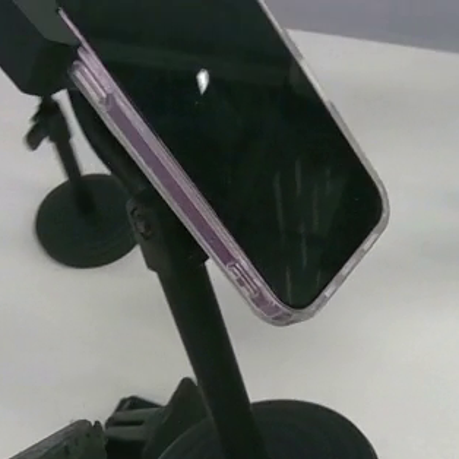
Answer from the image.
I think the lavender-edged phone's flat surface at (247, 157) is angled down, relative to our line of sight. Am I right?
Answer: No.
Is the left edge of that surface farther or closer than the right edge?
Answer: Closer.
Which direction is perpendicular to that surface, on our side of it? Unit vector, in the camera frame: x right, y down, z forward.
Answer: [0.53, -0.24, -0.81]
